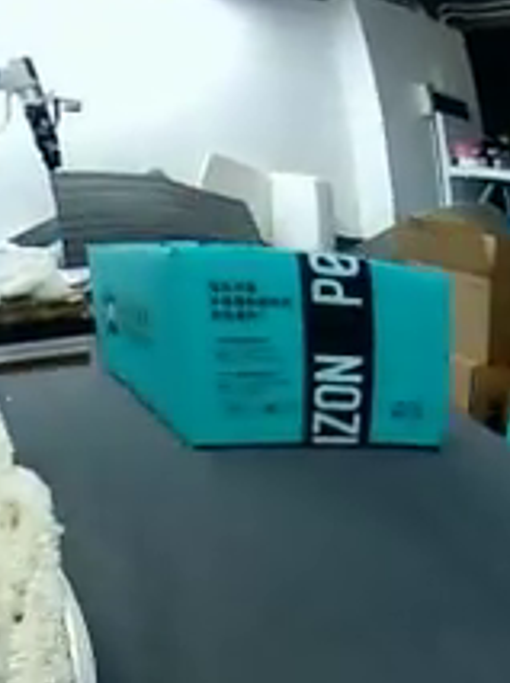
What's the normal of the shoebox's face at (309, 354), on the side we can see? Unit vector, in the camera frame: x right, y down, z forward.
x=0.38, y=0.15, z=-0.91
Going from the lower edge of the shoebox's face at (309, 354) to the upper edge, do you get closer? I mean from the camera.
yes
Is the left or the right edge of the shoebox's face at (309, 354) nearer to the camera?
left
